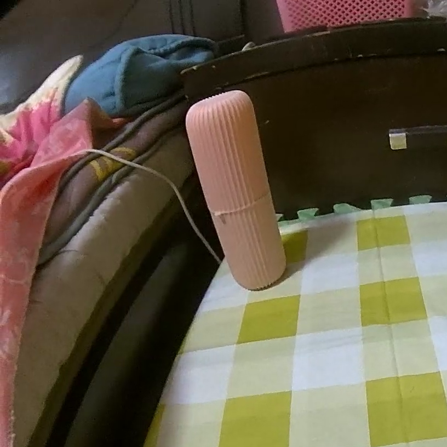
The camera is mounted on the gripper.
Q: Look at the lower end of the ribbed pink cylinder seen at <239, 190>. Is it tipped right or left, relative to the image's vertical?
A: right
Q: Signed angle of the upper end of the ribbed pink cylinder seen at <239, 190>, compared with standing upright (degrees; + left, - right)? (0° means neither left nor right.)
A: -3
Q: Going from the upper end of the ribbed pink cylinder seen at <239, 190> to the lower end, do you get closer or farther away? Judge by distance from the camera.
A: farther away
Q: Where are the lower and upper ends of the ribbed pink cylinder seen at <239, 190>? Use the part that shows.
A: <264, 287> and <220, 94>
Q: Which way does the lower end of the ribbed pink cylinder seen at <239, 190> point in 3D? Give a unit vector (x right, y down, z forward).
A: [0.28, 0.86, 0.42]
